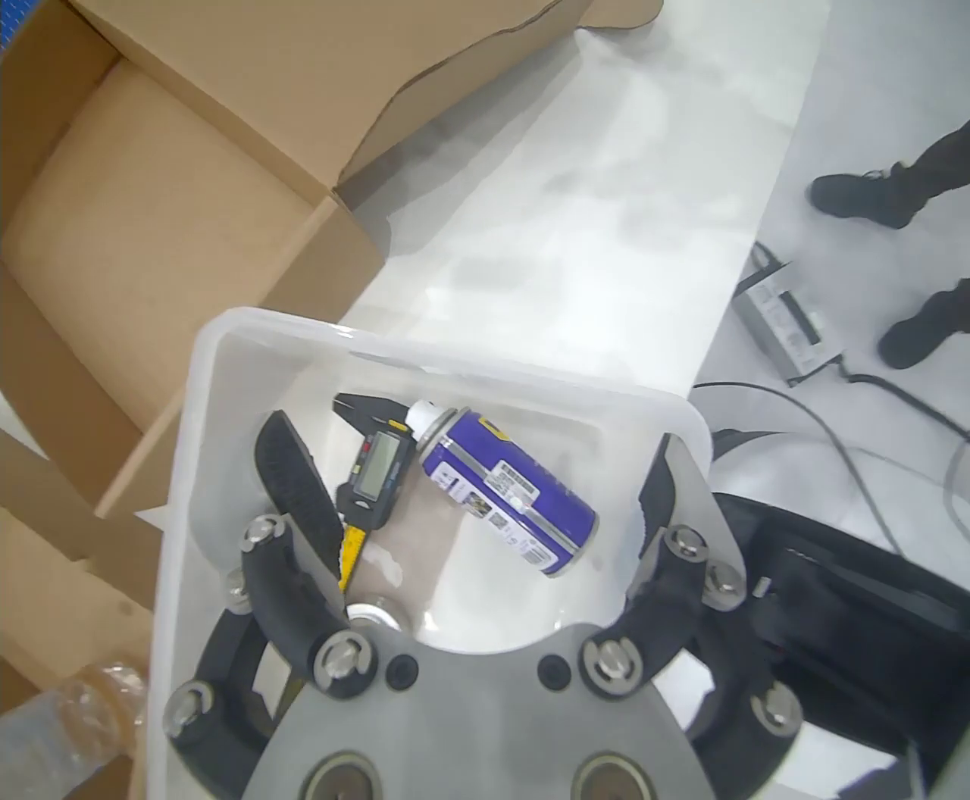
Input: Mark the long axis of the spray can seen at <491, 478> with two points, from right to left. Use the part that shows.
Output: <578, 555> and <411, 406>
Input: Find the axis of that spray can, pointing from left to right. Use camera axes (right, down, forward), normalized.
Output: (0.75, 0.65, -0.14)
